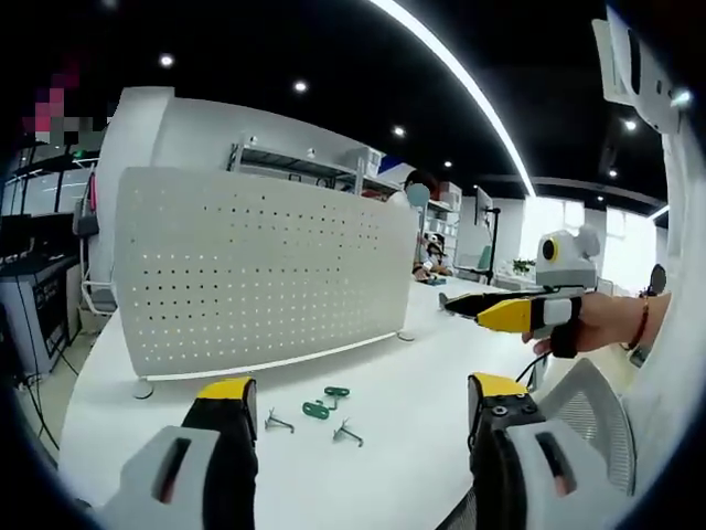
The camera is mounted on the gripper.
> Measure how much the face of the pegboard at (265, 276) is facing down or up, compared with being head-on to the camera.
13° down
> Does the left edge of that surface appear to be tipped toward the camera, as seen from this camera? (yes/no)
yes
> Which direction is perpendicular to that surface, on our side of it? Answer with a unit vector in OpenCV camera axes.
[0.62, 0.17, -0.76]
